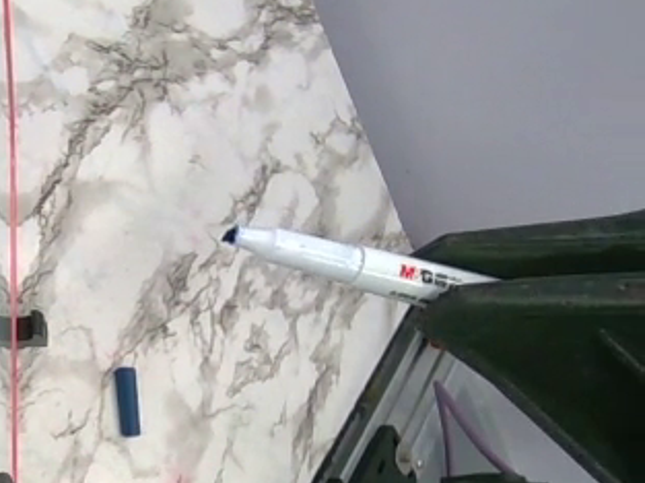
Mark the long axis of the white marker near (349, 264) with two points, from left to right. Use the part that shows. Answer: (224, 234) and (487, 296)
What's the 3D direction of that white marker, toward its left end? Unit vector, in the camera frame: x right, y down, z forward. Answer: x=-0.89, y=-0.25, z=-0.39
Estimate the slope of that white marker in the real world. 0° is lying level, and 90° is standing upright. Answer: 33 deg
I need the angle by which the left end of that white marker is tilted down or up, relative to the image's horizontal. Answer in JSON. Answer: {"direction": "up", "degrees": 13}
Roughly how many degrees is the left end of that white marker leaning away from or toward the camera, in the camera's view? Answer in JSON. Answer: {"direction": "toward", "degrees": 25}
